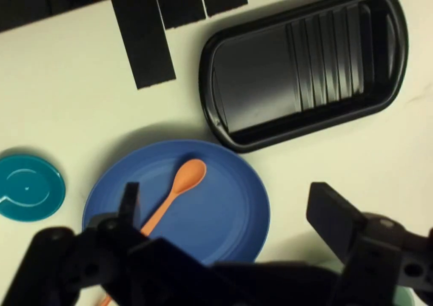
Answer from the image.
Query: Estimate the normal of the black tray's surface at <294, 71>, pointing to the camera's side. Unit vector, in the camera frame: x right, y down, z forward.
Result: [0.28, 0.33, -0.90]
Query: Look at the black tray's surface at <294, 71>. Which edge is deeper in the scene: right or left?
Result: right
